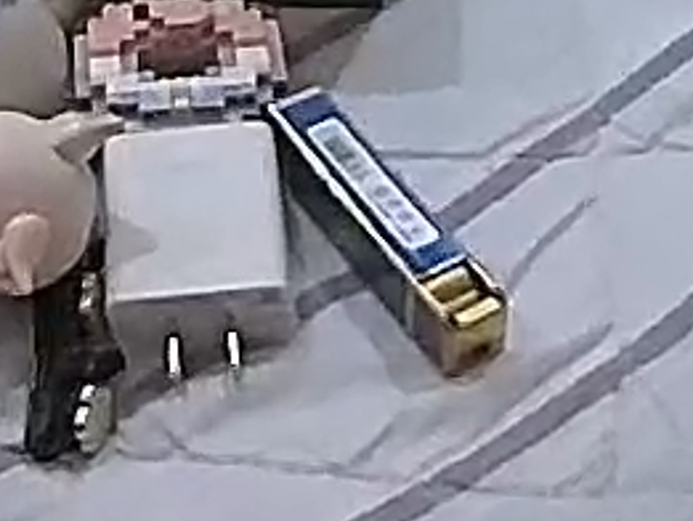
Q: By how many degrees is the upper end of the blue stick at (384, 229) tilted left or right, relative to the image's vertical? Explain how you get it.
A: Ends: upper (282, 95); lower (488, 360)
Result: left by 38 deg
